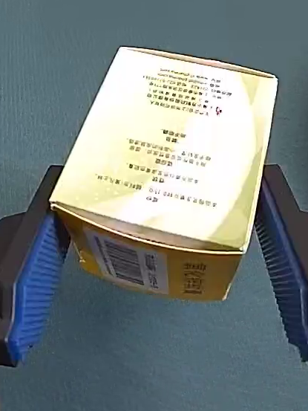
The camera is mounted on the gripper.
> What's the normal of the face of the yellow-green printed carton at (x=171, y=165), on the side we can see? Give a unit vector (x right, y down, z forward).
[-0.03, -0.42, -0.91]
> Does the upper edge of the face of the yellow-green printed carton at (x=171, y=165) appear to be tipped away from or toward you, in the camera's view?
away
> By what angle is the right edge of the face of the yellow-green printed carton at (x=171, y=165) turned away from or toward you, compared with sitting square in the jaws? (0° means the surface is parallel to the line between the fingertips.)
1 deg toward
